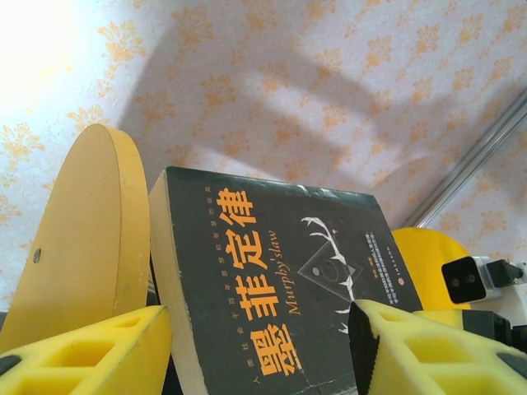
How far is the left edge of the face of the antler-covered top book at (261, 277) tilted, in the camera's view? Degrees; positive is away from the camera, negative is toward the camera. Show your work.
Normal (right, down, forward): [0.53, -0.52, -0.67]
Result: -34
